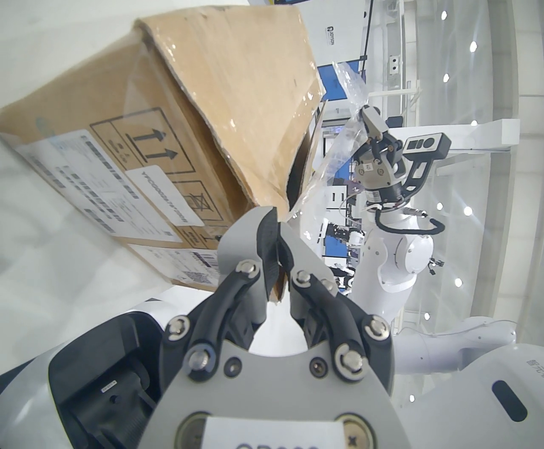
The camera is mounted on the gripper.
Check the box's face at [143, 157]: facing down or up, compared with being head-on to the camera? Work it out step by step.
Normal (right, down, forward): [-0.24, 0.74, -0.62]
Result: down

